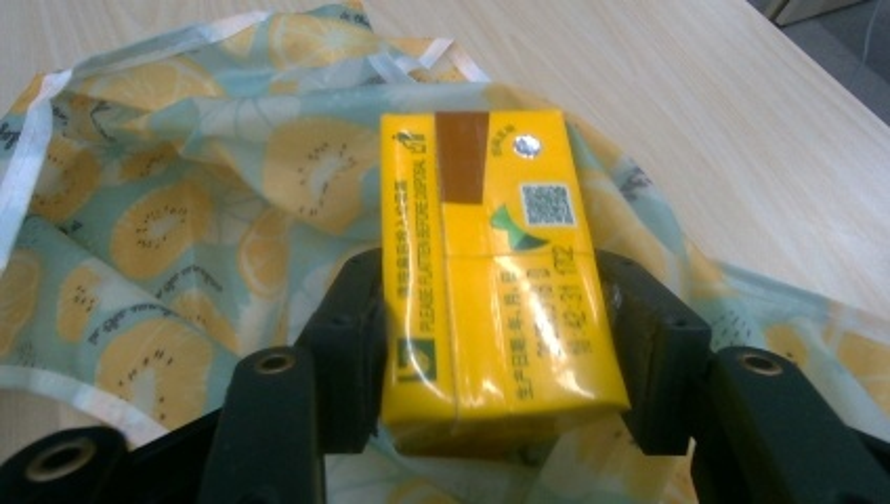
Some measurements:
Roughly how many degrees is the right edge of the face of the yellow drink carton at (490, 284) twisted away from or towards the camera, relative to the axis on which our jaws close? 0 degrees
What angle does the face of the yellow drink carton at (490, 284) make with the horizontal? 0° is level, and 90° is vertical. 3 degrees
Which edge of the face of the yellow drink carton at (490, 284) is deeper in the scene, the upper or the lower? Upper
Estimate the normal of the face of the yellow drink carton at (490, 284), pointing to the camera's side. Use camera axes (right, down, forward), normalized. (0.01, -0.42, -0.91)
